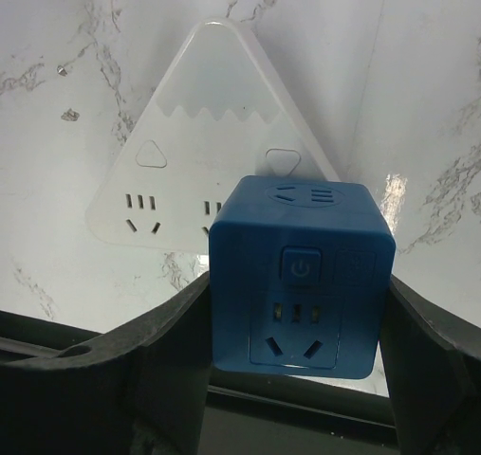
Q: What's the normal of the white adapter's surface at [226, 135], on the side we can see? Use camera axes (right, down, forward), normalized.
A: [-0.19, 0.32, -0.93]
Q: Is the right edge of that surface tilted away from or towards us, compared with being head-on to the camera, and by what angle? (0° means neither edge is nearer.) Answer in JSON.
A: {"direction": "towards", "degrees": 13}
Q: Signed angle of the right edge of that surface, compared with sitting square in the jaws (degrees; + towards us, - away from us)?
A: 2
